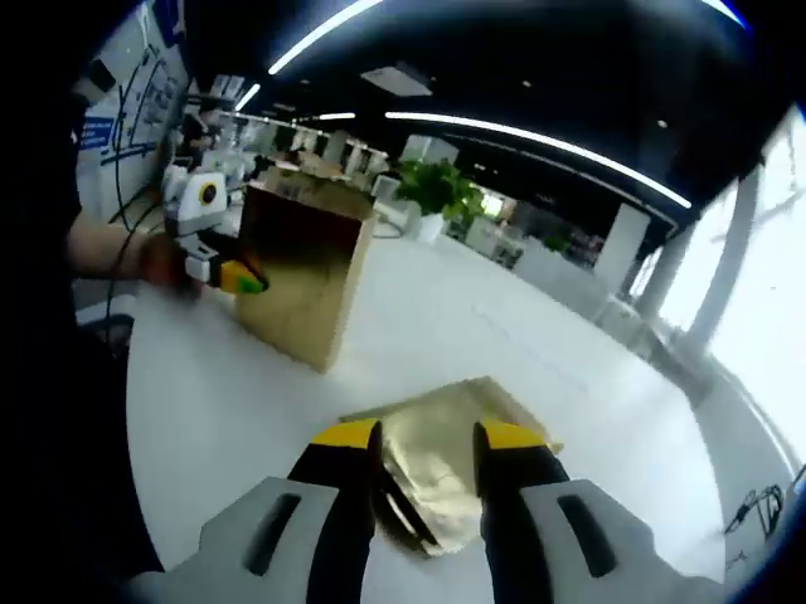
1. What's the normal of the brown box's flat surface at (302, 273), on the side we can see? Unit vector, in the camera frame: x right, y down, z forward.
x=-0.19, y=0.38, z=-0.90
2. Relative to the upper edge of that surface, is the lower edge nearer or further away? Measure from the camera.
Further away
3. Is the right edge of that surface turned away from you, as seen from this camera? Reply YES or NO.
NO
